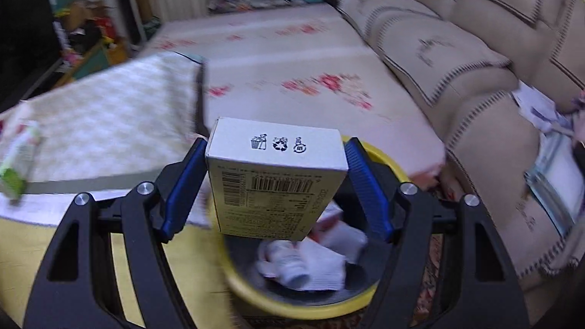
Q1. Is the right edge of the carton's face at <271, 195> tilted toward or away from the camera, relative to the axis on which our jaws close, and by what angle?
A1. toward the camera by 1 deg

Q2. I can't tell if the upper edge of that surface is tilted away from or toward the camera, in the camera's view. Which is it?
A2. toward the camera

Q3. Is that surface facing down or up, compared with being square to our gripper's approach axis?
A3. down

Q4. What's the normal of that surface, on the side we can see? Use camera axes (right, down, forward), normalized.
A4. (0.04, 0.78, -0.63)

